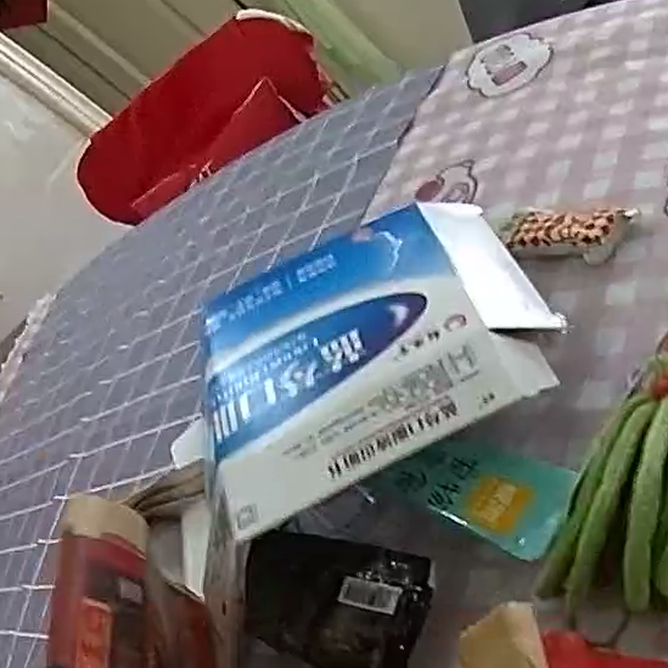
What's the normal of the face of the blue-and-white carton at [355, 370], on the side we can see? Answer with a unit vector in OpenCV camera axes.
[-0.43, -0.64, -0.63]
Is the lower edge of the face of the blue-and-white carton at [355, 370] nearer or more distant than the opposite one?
Nearer.
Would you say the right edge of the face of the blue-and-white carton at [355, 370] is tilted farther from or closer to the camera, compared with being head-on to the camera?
Closer.
